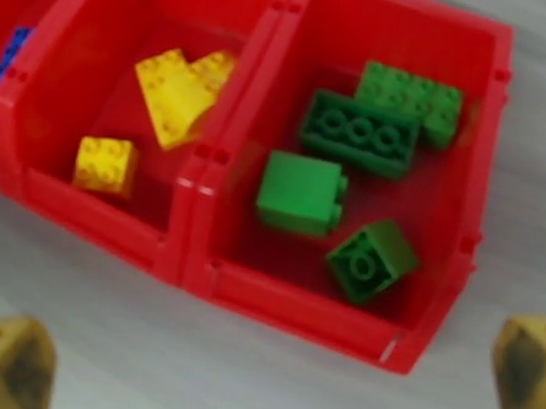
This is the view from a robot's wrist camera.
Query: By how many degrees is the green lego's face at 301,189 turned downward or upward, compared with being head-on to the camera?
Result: up by 20°
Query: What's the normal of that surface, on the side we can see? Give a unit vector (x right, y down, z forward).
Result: [-0.02, -0.31, -0.95]
